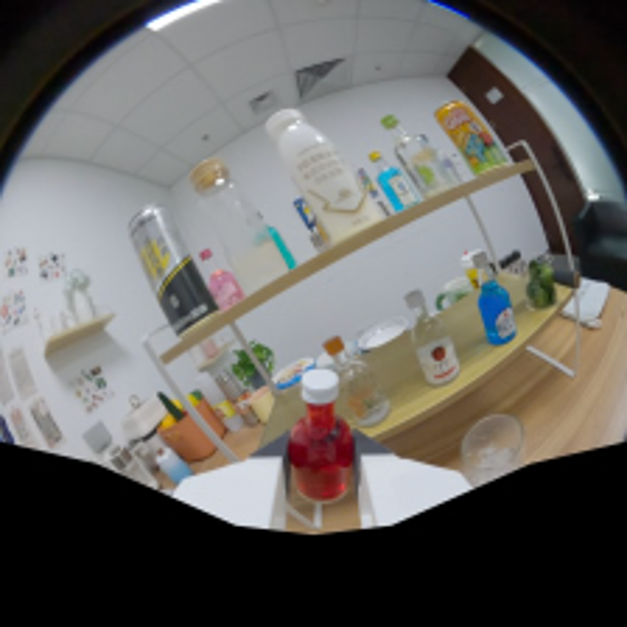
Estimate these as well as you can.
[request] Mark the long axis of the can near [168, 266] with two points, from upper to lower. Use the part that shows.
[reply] [143, 209] and [198, 321]
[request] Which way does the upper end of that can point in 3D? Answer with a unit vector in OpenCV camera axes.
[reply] x=-0.50, y=-0.85, z=-0.15
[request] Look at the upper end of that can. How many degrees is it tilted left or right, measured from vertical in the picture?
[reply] 26 degrees left
